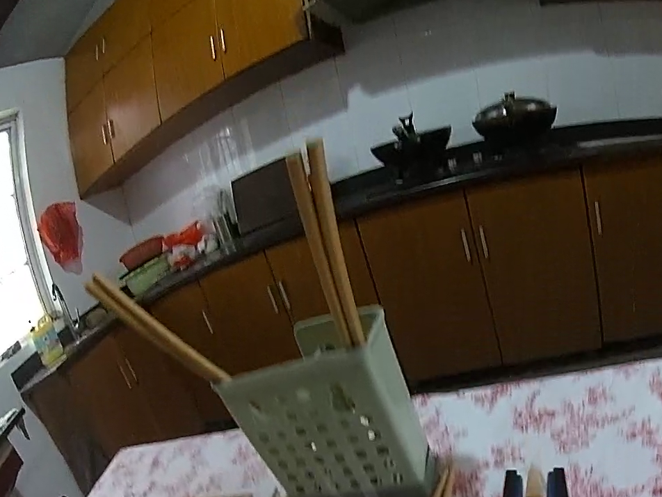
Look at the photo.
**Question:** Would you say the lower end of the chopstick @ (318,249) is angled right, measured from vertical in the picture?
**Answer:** yes

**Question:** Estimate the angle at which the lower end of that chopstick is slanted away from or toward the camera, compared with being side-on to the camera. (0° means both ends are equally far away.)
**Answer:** away from the camera by 36 degrees

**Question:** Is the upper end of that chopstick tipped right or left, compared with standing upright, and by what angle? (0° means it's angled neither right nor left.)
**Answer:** right by 2 degrees

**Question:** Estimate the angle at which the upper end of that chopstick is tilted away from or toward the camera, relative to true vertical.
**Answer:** toward the camera by 26 degrees

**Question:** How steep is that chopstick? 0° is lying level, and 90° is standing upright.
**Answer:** 64 degrees

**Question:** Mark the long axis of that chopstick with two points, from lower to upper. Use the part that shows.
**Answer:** (348,346) and (295,152)

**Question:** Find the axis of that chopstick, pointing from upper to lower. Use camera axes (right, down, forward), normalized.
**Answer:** x=0.23, y=0.80, z=0.56

